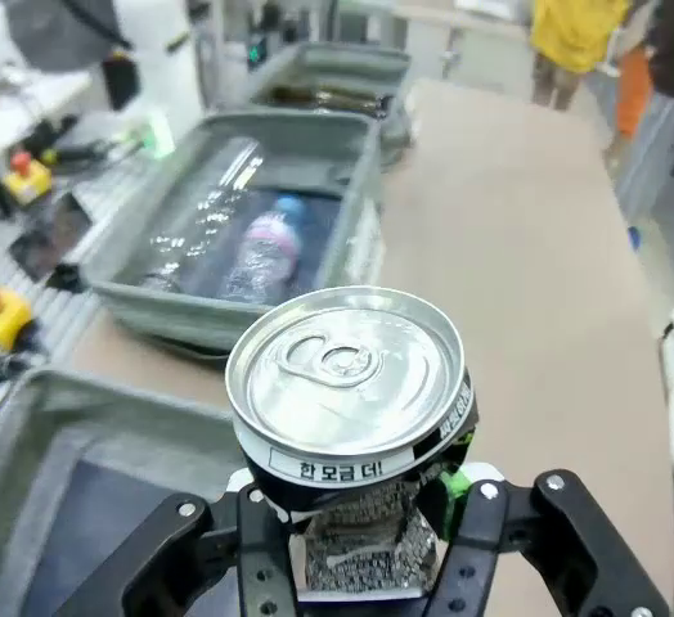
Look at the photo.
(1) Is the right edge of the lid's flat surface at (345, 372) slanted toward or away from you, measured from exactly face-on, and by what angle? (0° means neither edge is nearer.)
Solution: 5 degrees toward me.
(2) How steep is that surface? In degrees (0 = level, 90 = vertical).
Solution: 10 degrees.
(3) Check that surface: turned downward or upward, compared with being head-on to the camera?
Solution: Upward.
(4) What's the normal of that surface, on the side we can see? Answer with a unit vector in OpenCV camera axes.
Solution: x=-0.09, y=-0.71, z=-0.70
